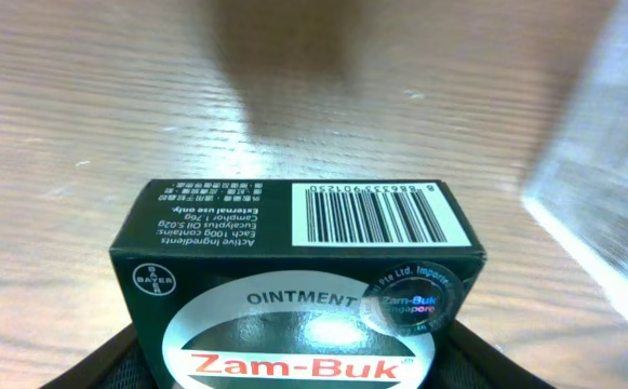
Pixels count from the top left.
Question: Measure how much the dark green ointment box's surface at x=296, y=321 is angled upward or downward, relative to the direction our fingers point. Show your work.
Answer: Normal (right, down, forward): x=0.04, y=0.52, z=-0.85
Fingers: x=-0.07, y=-0.44, z=0.90
Result: downward by 6 deg

